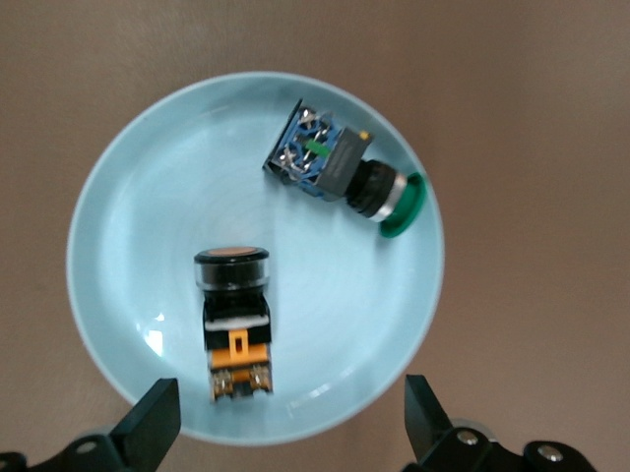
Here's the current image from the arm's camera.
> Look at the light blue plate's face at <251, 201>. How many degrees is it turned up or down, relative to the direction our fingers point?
down by 1°
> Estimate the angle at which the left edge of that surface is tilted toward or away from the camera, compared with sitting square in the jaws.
toward by 16°
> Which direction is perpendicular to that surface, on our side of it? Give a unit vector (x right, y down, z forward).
[0.26, 0.09, -0.96]
